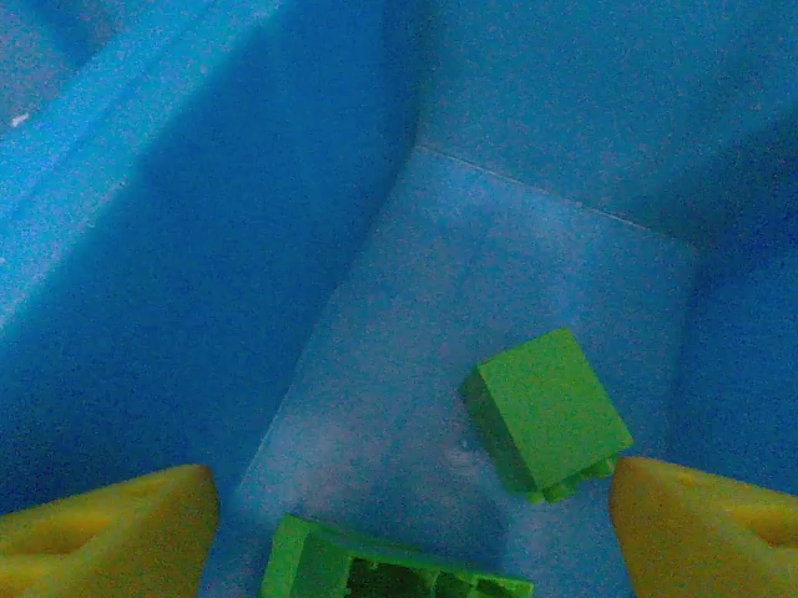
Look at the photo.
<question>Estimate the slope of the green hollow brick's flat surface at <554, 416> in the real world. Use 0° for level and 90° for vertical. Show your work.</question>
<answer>Normal (right, down, forward): x=0.04, y=-0.38, z=-0.92
Up: x=0.03, y=-0.36, z=-0.93
Result: 2 degrees</answer>
